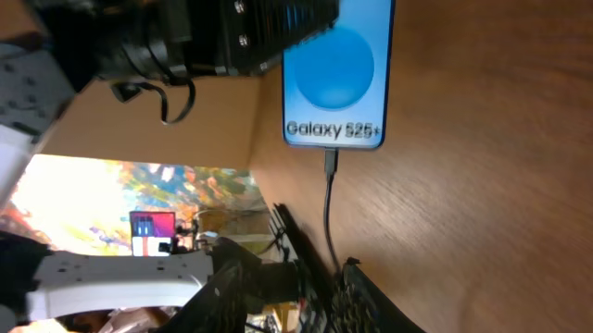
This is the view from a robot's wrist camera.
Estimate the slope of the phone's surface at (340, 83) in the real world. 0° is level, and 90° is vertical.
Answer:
53 deg
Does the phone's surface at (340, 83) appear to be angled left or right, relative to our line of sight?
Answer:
left
